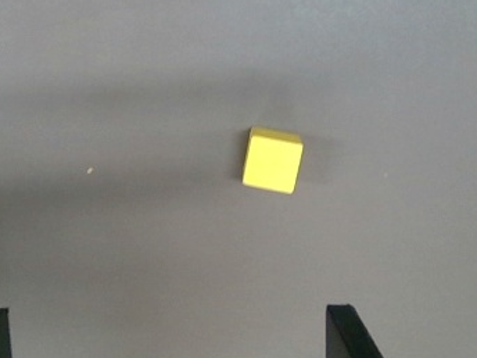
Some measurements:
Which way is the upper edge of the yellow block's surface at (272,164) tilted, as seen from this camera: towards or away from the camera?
Towards.
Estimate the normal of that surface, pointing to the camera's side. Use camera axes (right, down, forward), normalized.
(-0.05, 0.22, -0.98)
